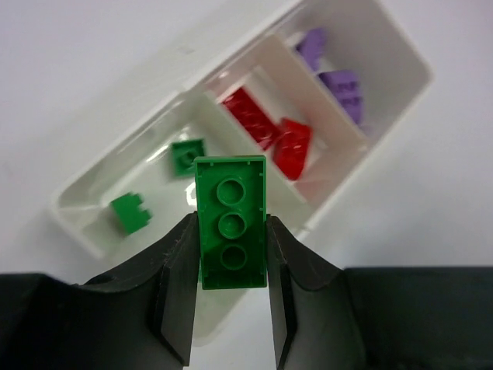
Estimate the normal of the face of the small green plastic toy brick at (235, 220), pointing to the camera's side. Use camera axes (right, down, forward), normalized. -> x=0.06, y=0.18, z=-0.98
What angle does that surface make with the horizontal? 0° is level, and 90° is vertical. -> 19 degrees
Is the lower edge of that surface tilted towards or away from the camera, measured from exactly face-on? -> away from the camera
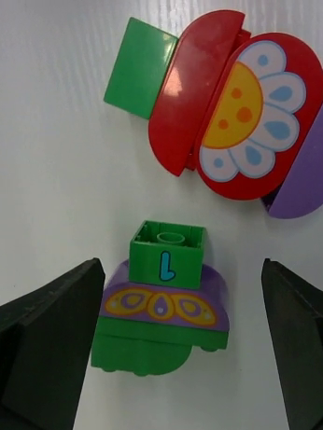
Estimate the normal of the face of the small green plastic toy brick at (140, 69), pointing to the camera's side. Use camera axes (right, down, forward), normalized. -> x=-0.15, y=0.28, z=-0.95
